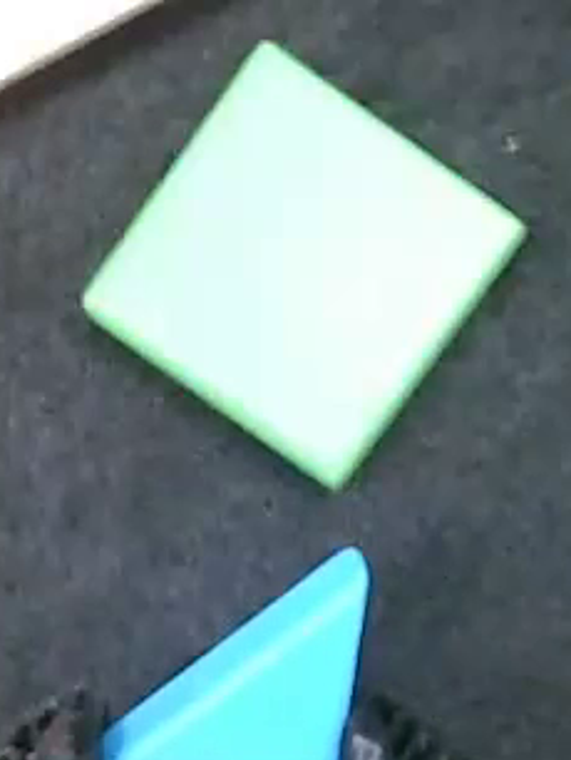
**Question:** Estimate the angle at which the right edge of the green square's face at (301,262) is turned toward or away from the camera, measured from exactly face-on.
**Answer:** away by 5°

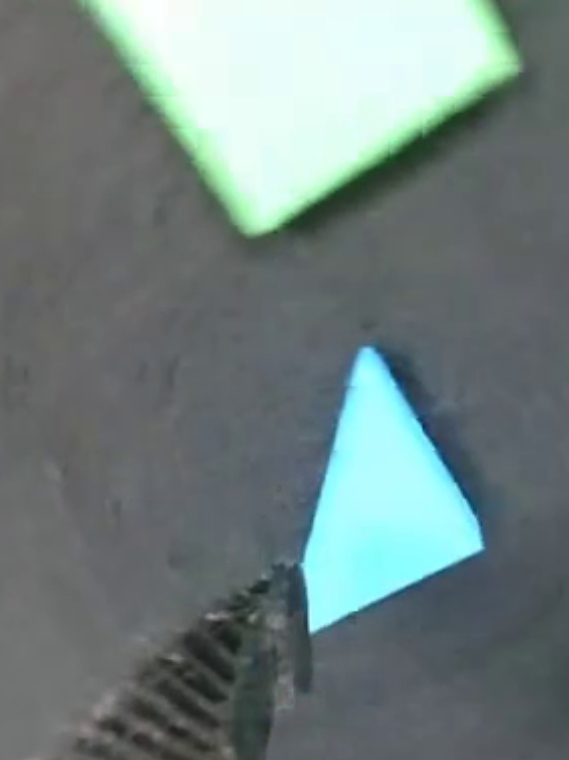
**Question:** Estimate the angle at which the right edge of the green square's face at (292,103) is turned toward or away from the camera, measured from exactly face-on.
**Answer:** toward by 4°

